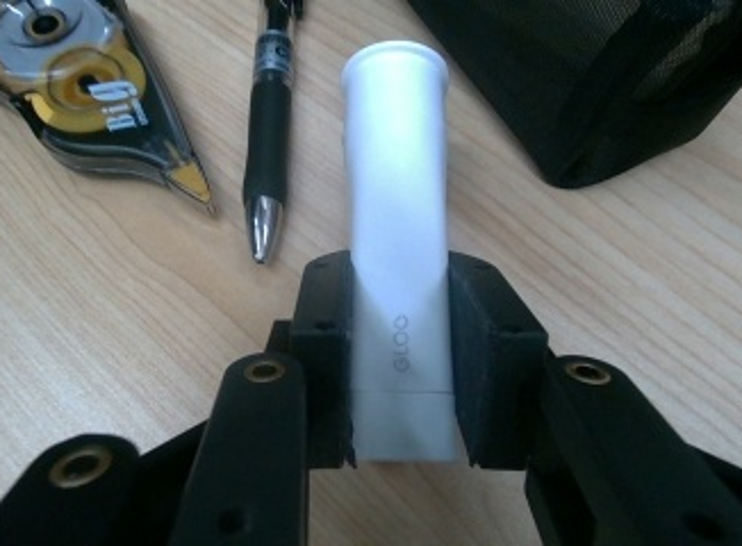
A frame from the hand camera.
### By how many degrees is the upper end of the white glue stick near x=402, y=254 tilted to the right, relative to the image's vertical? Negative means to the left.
-1

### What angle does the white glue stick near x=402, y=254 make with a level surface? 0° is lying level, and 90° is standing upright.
11 degrees

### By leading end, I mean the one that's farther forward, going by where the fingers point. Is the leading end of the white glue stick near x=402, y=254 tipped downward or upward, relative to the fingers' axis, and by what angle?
60 degrees upward

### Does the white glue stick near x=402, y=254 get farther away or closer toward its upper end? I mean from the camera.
farther away

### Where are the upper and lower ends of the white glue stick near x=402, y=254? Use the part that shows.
x=400, y=41 and x=403, y=461

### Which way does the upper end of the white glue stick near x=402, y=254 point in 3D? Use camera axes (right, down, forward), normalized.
x=0.00, y=-0.98, z=0.20

